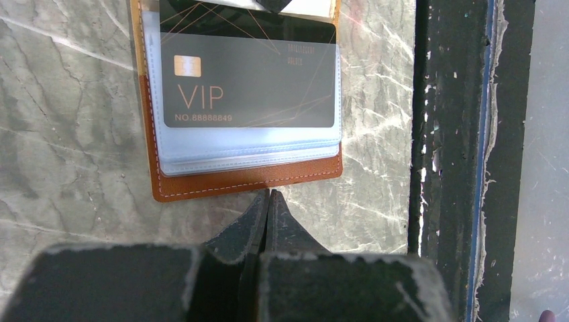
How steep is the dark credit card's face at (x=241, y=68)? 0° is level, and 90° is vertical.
1 degree

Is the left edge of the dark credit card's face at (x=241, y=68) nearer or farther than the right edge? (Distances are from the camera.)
nearer

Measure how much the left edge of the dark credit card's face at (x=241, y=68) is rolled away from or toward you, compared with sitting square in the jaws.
24 degrees toward

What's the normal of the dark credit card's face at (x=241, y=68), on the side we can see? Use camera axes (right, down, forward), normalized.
[0.41, 0.10, -0.91]

